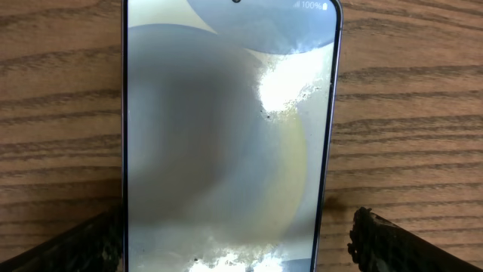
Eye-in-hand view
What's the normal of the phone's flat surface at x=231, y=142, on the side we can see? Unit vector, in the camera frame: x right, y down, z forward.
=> (0.09, 0.14, -0.99)
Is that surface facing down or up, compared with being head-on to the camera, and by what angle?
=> 9° down.
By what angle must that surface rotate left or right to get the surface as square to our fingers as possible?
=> Turn it 6° left.
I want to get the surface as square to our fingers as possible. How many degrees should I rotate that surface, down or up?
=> Turn it 18° down.
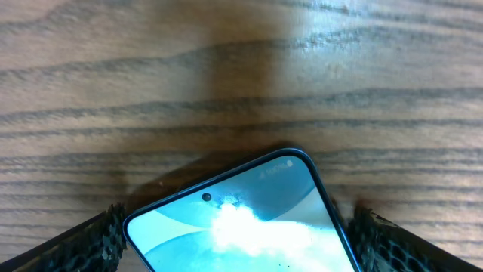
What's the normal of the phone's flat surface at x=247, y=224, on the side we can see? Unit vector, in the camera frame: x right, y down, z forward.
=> (-0.04, 0.28, -0.96)
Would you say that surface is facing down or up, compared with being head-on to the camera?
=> Down.
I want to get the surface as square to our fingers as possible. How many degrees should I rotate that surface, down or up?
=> Turn it 10° down.
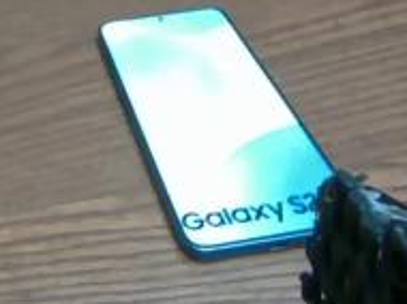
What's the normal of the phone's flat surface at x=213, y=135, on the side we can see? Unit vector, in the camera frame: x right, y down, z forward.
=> (0.10, -0.71, -0.70)
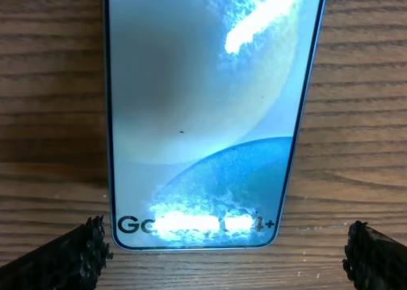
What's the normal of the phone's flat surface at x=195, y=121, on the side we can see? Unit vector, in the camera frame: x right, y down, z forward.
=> (0.06, 0.36, -0.93)
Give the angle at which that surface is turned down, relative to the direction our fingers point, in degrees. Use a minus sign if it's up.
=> -5
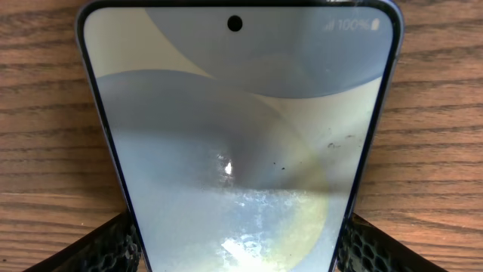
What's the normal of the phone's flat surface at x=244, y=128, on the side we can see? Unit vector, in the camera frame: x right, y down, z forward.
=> (-0.02, 0.46, -0.89)
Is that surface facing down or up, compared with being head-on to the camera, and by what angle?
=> 26° down.
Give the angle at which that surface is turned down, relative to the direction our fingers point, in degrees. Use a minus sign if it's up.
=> 2
